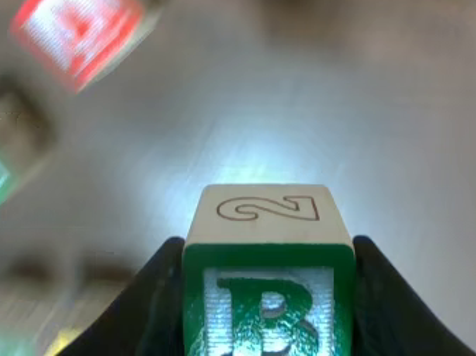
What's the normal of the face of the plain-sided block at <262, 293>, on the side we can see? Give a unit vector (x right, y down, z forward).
x=-0.07, y=0.27, z=-0.96
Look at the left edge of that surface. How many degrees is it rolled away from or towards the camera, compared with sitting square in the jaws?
away from the camera by 1°
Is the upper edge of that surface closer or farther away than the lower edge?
closer
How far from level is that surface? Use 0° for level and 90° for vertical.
11°
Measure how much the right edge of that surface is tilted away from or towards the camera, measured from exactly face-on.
towards the camera by 1°
